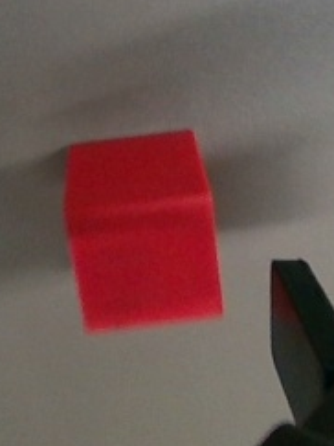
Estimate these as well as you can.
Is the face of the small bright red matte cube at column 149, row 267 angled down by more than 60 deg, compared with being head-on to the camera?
no

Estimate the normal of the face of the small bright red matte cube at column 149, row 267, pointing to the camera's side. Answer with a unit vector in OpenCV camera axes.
[0.08, 0.54, -0.84]

